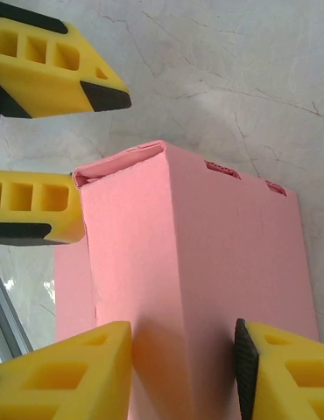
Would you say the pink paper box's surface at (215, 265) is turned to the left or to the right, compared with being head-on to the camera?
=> To the right.
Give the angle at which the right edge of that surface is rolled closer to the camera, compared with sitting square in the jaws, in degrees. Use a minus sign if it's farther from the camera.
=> -53
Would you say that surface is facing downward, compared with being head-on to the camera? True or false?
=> False.
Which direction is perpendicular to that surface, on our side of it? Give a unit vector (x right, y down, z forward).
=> (0.75, -0.20, -0.63)
